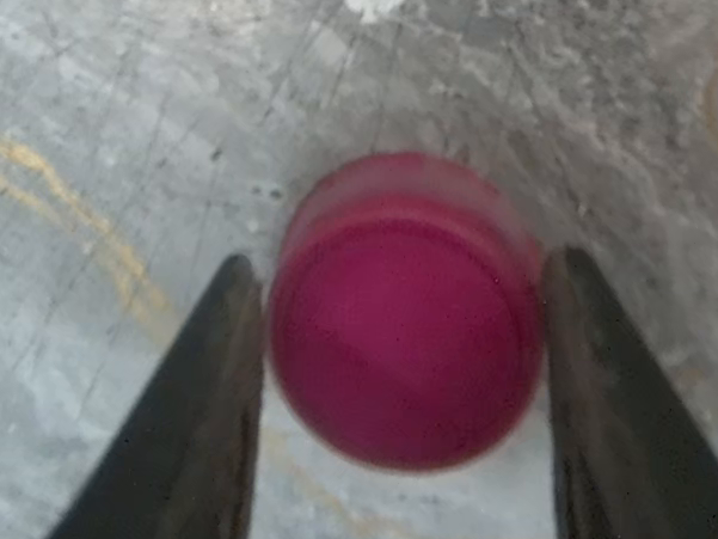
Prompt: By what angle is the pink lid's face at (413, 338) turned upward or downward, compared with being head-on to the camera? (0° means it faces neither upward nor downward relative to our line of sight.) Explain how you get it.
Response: Normal (right, down, forward): [-0.10, 0.48, -0.87]
Result: down by 32 degrees

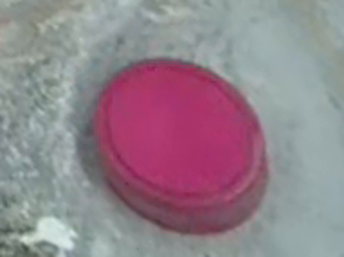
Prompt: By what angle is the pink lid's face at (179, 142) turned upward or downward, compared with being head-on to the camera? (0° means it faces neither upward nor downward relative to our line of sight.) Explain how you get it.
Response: Normal (right, down, forward): [-0.01, -0.41, -0.91]
Result: up by 24 degrees

